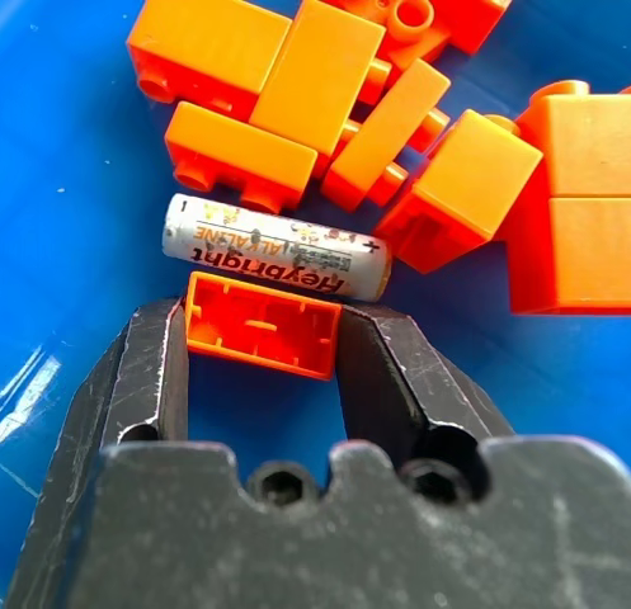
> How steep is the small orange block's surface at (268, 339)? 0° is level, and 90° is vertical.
6 deg.
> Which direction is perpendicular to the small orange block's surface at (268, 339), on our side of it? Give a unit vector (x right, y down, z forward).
(0.18, -0.03, -0.98)
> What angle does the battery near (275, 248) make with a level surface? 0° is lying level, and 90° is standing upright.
0 deg.
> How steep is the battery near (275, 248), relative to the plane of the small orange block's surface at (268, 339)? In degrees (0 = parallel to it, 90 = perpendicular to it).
2 deg.
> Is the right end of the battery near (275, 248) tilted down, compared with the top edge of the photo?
Yes.
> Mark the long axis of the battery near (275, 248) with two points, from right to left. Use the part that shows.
(389, 275) and (164, 223)
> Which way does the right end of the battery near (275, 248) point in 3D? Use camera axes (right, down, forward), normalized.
(0.96, 0.23, 0.13)
